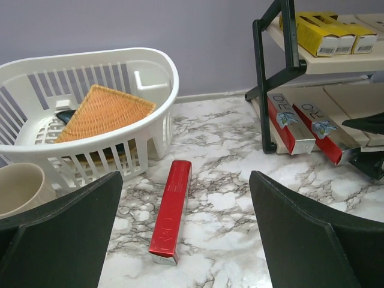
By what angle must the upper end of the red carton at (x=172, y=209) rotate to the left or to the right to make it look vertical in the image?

Turn it left by 11°.

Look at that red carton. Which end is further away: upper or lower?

Upper.

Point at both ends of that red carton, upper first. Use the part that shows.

(x=182, y=160) and (x=162, y=264)

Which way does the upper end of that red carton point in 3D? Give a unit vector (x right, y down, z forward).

[0.12, -0.72, 0.69]

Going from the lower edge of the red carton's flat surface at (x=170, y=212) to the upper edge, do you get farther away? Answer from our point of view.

Yes.

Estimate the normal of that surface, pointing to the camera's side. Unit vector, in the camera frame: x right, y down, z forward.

[0.01, -0.69, -0.73]

